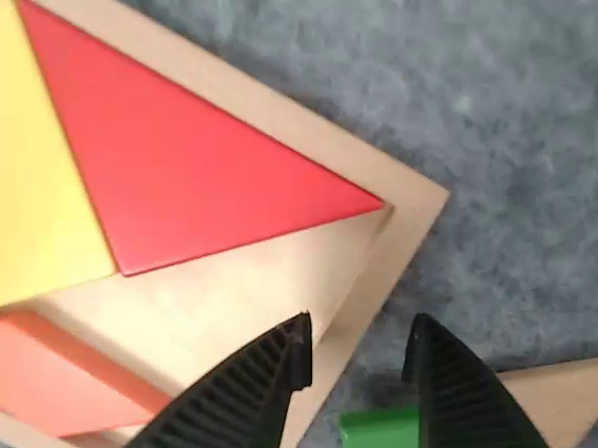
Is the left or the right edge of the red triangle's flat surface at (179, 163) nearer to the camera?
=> Right.
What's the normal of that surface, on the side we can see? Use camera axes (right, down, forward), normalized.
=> [-0.10, 0.19, -0.98]
